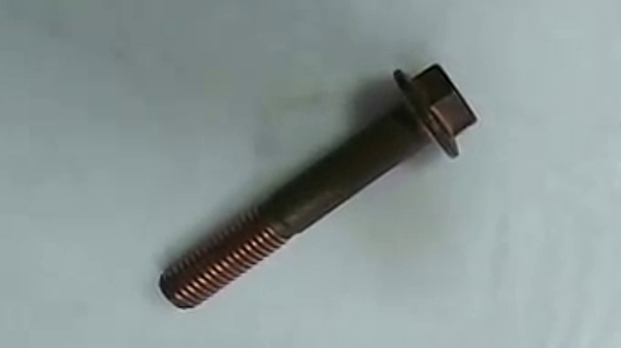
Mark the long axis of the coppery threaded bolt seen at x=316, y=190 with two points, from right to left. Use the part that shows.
x=456, y=88 and x=168, y=299
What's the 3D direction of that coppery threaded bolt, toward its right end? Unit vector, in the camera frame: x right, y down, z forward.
[0.77, -0.60, -0.21]
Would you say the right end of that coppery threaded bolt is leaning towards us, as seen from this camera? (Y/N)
Y
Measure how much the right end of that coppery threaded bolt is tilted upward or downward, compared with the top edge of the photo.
36° upward.
